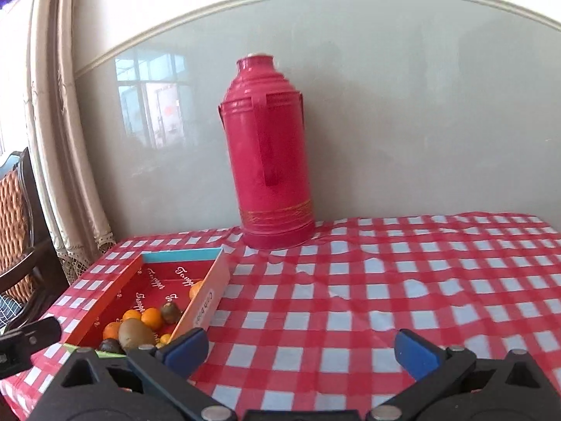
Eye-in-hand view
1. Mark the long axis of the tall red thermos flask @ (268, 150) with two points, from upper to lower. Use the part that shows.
(258, 53) and (280, 248)
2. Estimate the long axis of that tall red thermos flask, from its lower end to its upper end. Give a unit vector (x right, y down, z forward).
(-0.11, -0.94, -0.32)
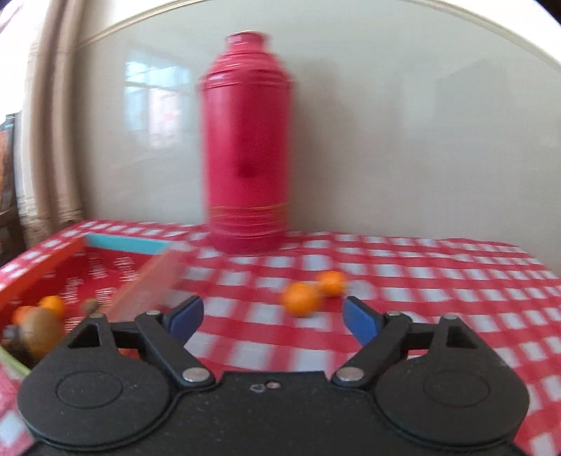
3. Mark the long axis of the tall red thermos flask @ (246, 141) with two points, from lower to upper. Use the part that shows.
(249, 253) and (247, 31)
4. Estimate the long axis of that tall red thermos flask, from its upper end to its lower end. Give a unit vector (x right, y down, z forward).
(-0.01, 0.94, 0.35)
